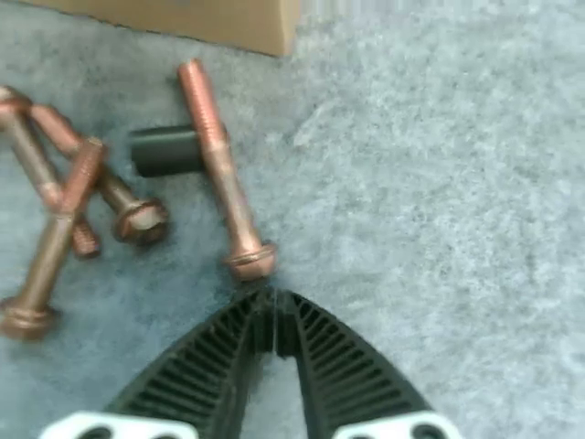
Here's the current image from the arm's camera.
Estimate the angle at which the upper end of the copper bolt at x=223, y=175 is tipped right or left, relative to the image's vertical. Left by 17°.
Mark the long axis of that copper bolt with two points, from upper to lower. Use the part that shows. x=188, y=60 and x=255, y=279
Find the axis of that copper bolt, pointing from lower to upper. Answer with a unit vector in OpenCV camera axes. (-0.30, -0.95, 0.04)
